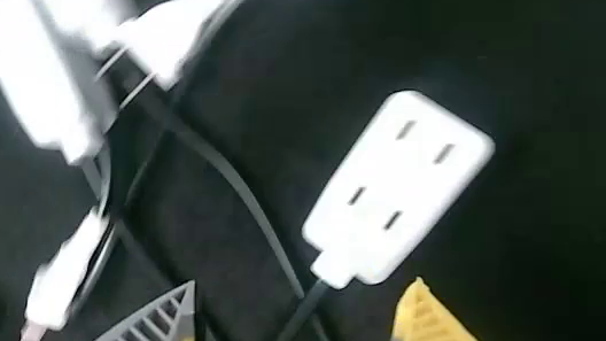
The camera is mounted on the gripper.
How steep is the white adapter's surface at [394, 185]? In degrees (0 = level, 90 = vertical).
4 degrees
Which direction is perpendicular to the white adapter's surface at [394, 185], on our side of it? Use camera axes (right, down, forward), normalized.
[-0.24, -0.06, -0.97]
